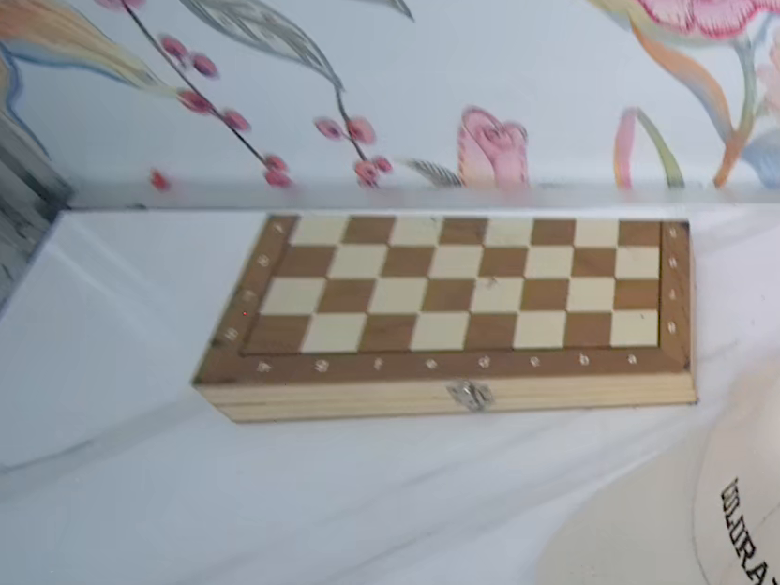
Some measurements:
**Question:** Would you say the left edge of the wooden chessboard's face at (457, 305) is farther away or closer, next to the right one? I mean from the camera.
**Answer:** Farther away.

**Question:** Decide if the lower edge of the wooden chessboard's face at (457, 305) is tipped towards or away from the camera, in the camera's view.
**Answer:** Towards.

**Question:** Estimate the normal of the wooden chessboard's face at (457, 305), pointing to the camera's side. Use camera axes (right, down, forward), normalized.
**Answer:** x=-0.37, y=-0.66, z=-0.66

